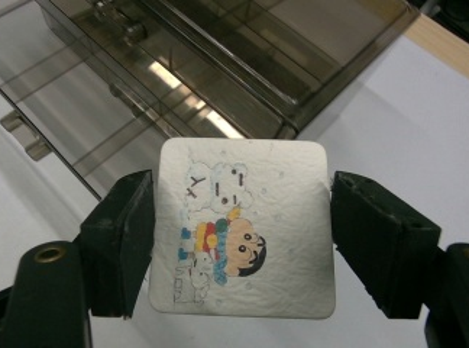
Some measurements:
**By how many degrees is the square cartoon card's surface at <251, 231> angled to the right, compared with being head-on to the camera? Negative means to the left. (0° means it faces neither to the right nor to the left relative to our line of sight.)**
4

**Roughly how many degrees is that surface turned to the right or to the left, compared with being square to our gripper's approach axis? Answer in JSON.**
{"direction": "left", "degrees": 3}

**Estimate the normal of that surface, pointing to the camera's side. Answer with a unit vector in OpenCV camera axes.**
x=0.02, y=-0.27, z=-0.96

